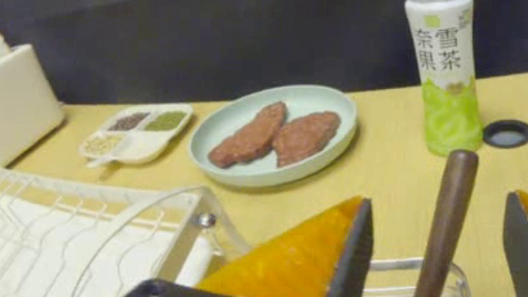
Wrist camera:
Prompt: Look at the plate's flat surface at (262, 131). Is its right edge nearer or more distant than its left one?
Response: nearer

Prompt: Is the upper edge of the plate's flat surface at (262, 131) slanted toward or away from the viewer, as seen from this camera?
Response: away

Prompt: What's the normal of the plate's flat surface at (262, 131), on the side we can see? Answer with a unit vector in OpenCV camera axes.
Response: [-0.30, -0.80, -0.52]

